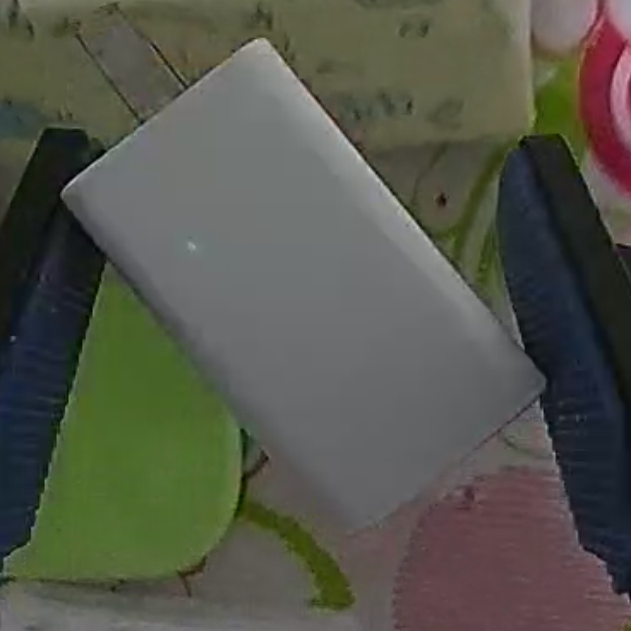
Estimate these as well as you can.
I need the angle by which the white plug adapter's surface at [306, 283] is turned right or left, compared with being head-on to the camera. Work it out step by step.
Normal (right, down, forward): (-0.03, 0.07, -1.00)
Result: Left by 2°
